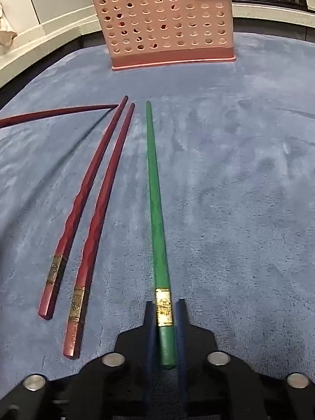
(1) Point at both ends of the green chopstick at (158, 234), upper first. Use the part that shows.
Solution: (148, 101) and (169, 368)
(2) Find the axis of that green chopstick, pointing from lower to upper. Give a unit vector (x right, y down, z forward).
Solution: [-0.06, -0.76, 0.65]
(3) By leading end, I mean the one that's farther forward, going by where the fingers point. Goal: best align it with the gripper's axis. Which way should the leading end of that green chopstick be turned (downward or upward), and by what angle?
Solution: turn it downward by 43°
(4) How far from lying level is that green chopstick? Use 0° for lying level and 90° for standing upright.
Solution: 1°
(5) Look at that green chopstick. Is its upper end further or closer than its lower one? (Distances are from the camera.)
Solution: further
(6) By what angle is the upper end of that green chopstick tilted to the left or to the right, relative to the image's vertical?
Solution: to the left by 5°
